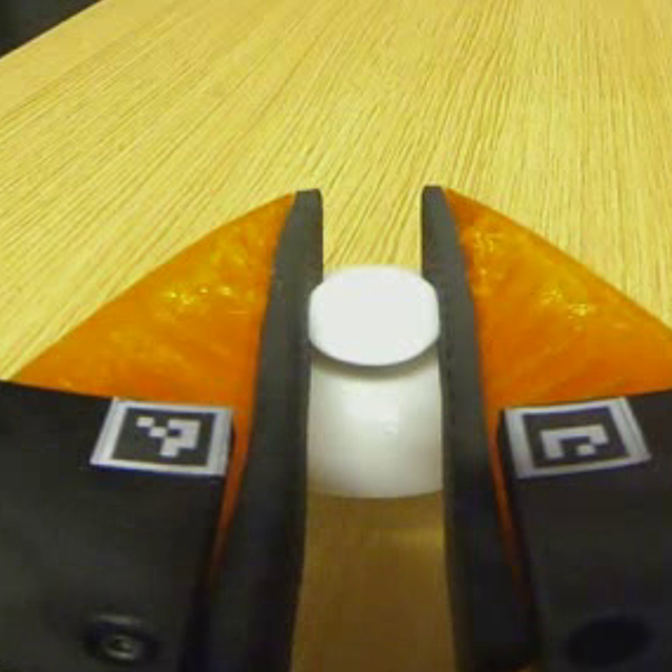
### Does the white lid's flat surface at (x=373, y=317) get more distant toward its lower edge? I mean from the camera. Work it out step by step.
Normal (right, down, forward): (-0.06, -0.59, -0.80)
Result: no

